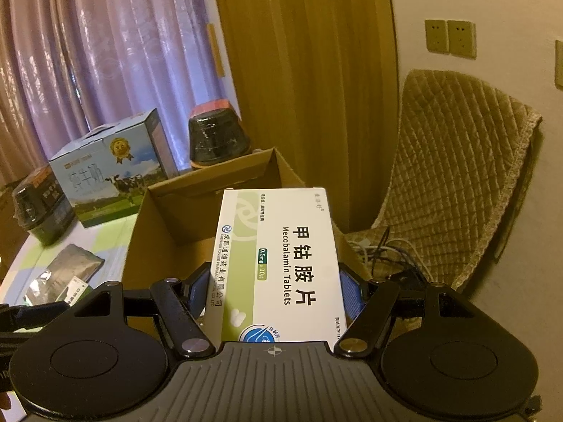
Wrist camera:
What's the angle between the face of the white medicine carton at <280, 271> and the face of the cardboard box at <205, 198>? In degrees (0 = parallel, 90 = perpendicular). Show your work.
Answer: Normal (right, down, forward): x=-0.01, y=-0.68, z=-0.73
Other normal: x=0.28, y=0.55, z=-0.79
Result: 78 degrees
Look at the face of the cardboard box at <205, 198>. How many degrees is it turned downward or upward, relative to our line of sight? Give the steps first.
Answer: Normal (right, down, forward): x=0.28, y=0.55, z=-0.79
Result: downward by 31 degrees
